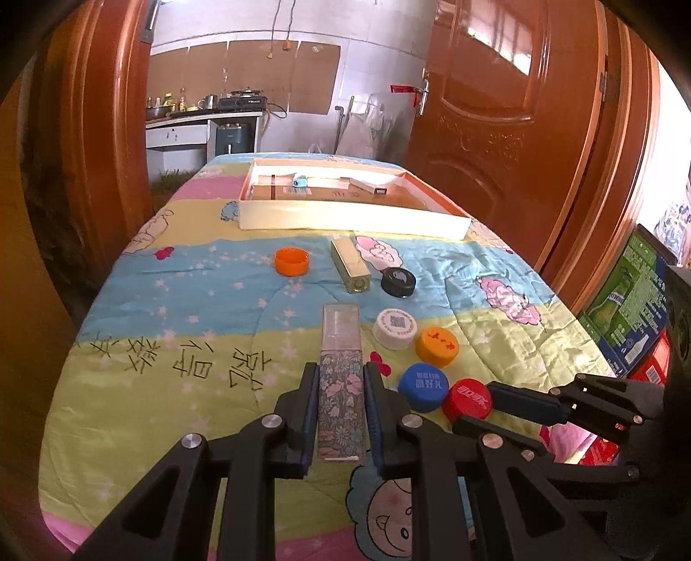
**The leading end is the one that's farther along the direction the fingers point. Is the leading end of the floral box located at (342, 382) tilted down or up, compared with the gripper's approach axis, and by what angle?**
up by 38°

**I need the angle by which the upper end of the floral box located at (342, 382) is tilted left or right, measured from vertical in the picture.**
0°

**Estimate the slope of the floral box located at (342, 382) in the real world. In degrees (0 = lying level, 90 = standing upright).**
12°

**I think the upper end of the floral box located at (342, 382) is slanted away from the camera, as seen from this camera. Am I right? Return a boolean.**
true

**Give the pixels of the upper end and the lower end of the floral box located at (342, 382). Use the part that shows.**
(341, 302) and (343, 462)

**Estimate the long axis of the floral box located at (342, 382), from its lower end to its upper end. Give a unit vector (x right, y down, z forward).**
x=-0.01, y=-0.75, z=0.66

